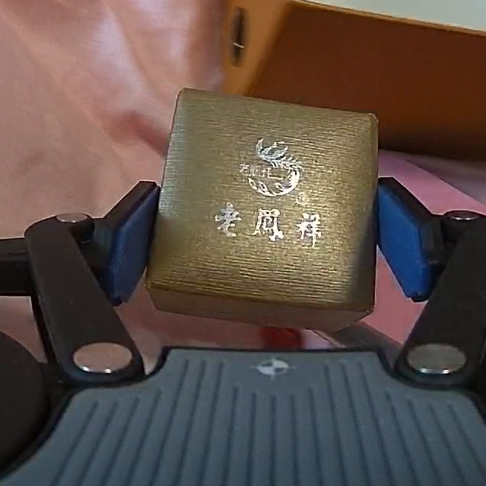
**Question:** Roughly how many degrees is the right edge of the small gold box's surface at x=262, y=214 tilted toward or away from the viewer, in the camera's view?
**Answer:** Away by 3°

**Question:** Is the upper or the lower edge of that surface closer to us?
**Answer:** Lower

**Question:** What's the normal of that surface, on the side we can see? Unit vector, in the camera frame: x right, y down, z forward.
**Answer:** [0.01, -0.23, -0.97]

